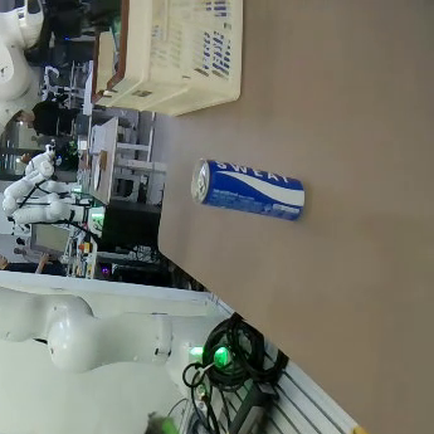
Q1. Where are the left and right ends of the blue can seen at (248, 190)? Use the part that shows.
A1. (192, 179) and (304, 203)

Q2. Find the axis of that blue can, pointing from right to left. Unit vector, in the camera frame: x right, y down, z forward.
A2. [-0.94, -0.15, -0.32]

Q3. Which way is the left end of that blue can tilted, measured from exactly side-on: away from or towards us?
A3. Towards

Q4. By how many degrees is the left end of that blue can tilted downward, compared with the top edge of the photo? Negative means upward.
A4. -12

